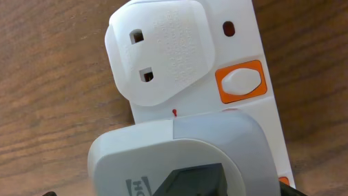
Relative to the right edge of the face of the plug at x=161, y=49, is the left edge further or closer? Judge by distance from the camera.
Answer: Further.
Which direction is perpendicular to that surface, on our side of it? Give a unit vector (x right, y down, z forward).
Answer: x=-0.14, y=0.01, z=-0.99
